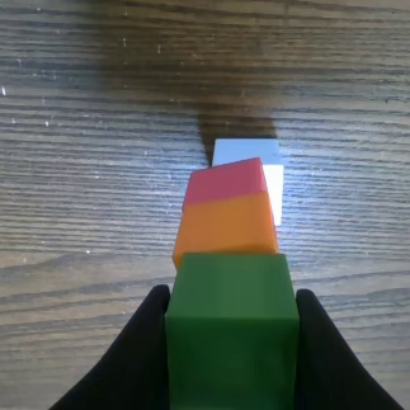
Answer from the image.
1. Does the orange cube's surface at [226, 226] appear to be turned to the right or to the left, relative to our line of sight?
Left
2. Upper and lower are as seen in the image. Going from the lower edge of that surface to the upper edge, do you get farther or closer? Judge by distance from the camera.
Farther
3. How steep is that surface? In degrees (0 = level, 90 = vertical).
88 deg
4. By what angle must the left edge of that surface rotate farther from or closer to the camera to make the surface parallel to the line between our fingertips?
Turn it 11 deg closer to the camera
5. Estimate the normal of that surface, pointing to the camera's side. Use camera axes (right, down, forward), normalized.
x=-0.20, y=-0.85, z=-0.50
